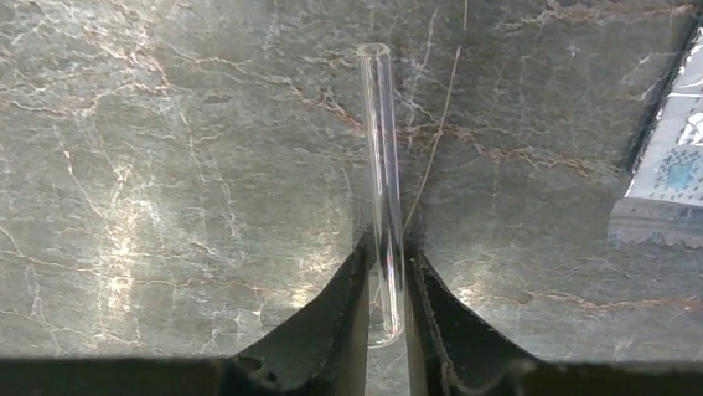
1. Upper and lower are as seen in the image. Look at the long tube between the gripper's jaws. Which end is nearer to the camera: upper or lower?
upper
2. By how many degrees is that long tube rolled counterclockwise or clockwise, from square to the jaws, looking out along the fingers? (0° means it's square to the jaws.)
3° CCW
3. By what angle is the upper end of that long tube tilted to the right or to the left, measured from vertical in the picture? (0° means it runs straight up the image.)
4° left
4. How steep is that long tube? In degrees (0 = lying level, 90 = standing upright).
1°
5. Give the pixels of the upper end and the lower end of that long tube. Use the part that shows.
(x=375, y=43) and (x=395, y=344)
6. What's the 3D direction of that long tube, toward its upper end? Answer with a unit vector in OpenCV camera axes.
[-0.09, -0.79, -0.60]
